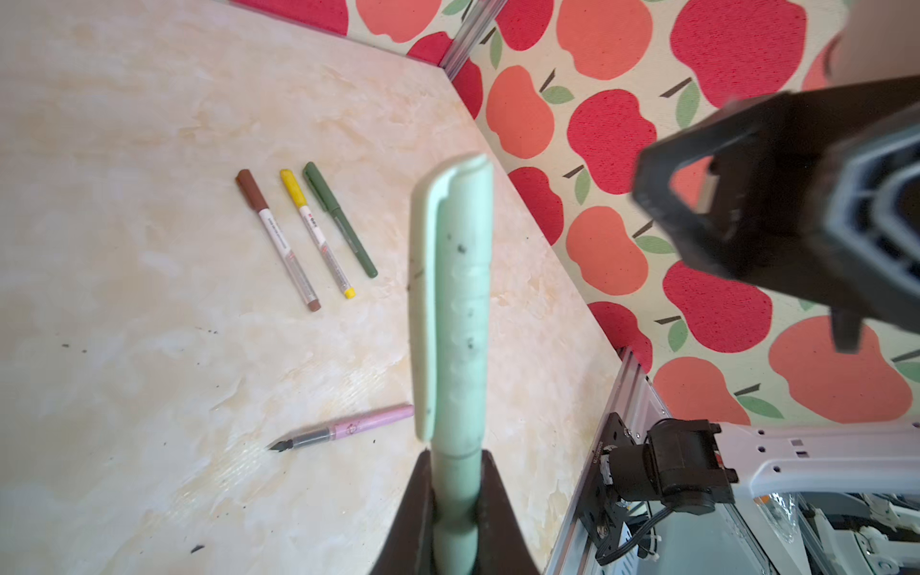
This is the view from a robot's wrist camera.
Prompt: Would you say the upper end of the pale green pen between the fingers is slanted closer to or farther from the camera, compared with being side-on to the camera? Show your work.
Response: Ends: upper (446, 154); lower (457, 574)
Axis, lower to upper (right, down, forward): x=-0.02, y=-0.96, z=-0.26
Result: Closer to the camera.

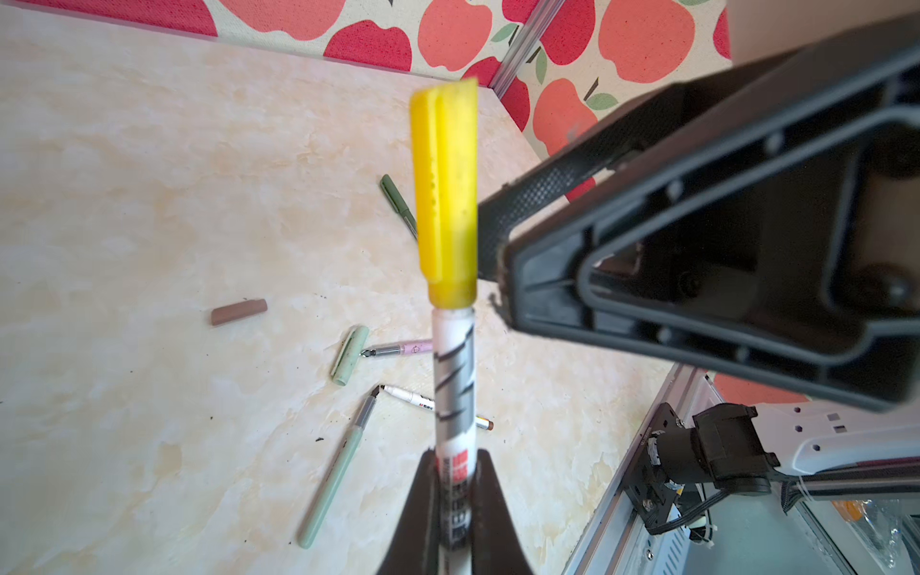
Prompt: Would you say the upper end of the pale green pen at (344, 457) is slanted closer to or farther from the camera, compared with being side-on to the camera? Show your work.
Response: Ends: upper (378, 385); lower (301, 547)
Axis, lower to upper (right, down, forward): x=0.29, y=-0.72, z=0.63
Result: Farther from the camera.

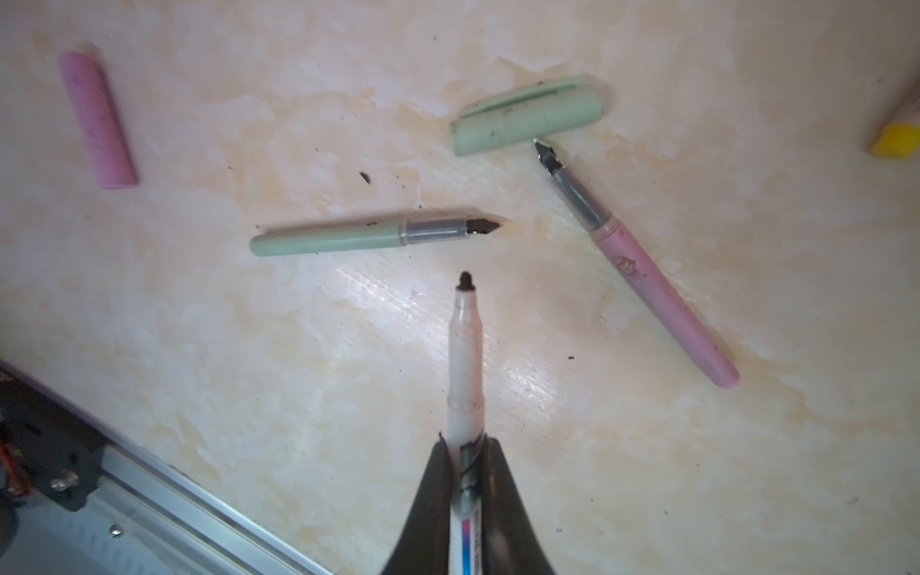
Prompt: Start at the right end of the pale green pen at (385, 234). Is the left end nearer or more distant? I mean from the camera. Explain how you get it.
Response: Ends: left (250, 246); right (499, 223)
Axis, right to left (right, down, forward): x=-0.97, y=0.05, z=0.22
Result: More distant.

